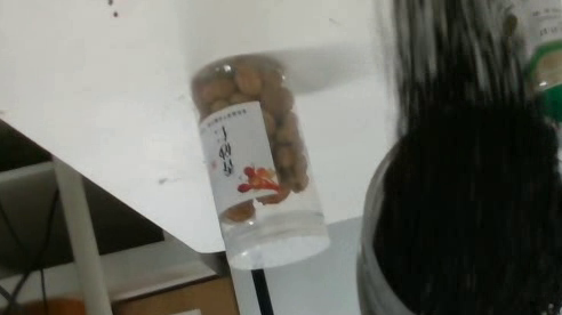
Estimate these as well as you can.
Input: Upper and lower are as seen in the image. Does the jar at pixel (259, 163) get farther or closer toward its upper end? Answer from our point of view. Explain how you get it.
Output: Ends: upper (236, 56); lower (280, 264)
Axis, lower to upper (right, down, forward): [-0.19, -0.92, 0.34]
Result: Farther.
